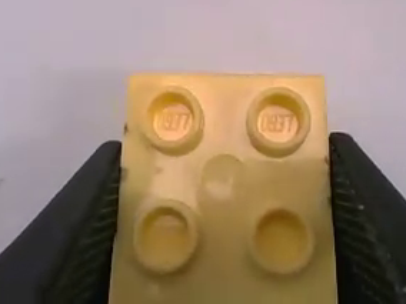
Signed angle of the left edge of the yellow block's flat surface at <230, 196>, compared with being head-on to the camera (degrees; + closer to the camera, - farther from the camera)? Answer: -1
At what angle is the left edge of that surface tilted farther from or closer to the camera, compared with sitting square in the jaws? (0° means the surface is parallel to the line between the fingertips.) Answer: 1 degree farther from the camera
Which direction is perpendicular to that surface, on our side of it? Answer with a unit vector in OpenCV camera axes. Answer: x=-0.06, y=-0.11, z=-0.99
